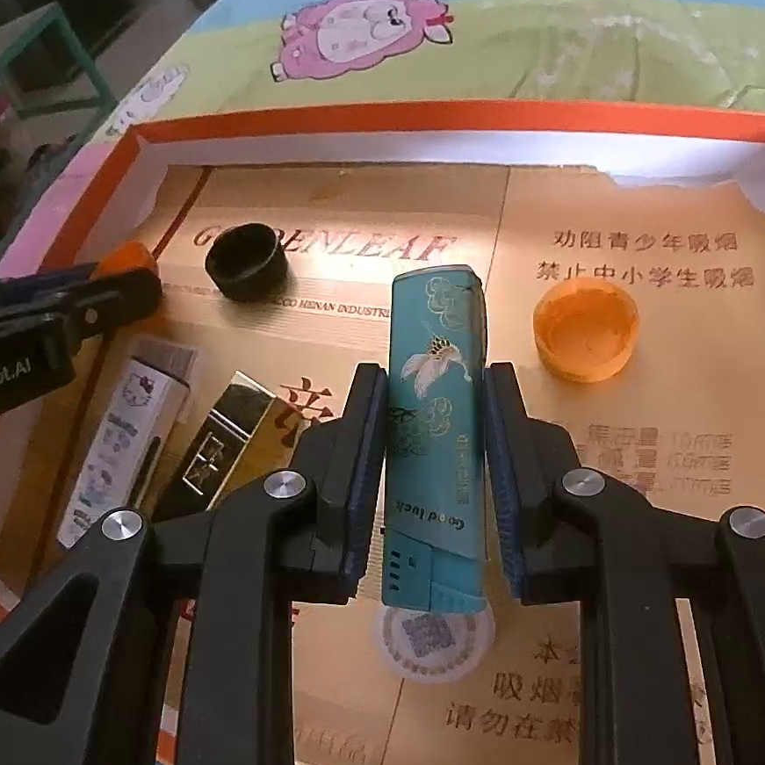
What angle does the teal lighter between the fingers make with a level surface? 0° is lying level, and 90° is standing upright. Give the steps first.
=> Ends: upper x=439, y=265; lower x=431, y=613
Axis, lower to upper (right, down, forward): [0.07, -0.94, 0.35]
Up: [-0.27, -0.40, -0.88]
Result: 3 degrees.
